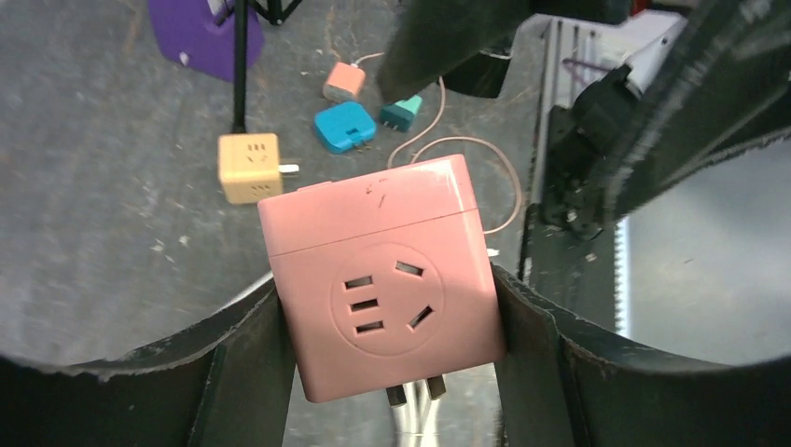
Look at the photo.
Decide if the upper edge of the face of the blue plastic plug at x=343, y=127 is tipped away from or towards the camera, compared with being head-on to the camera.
Away from the camera.
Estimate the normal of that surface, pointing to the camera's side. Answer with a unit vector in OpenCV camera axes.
[0.18, -0.41, -0.89]
